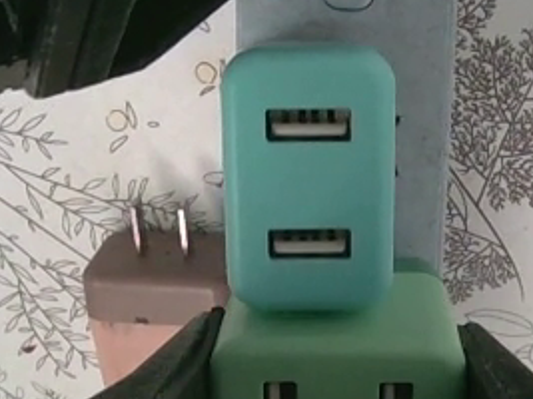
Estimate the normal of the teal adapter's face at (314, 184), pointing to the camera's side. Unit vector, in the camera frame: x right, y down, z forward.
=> x=-0.05, y=0.29, z=-0.96
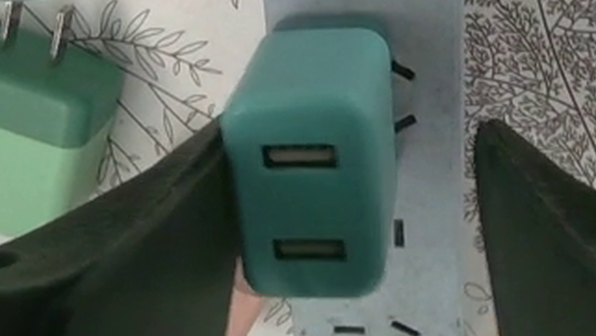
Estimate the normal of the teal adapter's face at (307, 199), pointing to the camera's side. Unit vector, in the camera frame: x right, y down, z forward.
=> x=-0.14, y=0.47, z=-0.87
